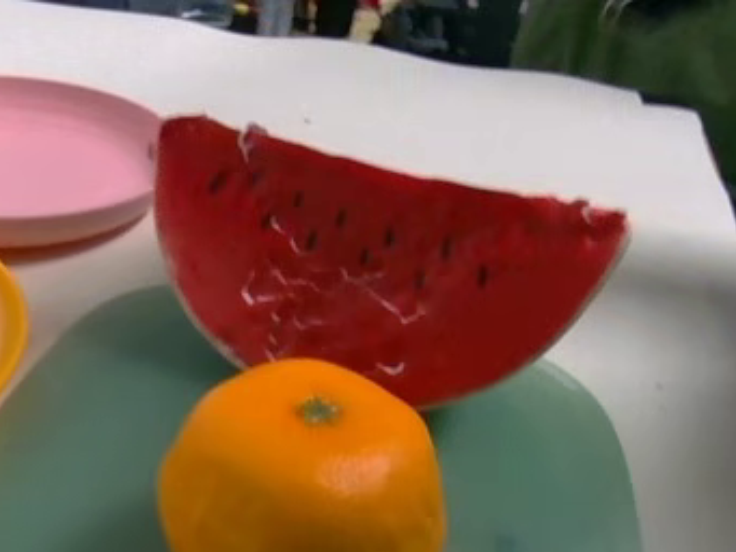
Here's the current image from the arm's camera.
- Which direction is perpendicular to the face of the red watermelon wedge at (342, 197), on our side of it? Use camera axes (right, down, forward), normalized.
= x=-0.14, y=0.00, z=-0.99
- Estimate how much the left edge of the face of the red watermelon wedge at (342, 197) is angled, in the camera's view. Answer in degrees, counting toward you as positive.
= -10
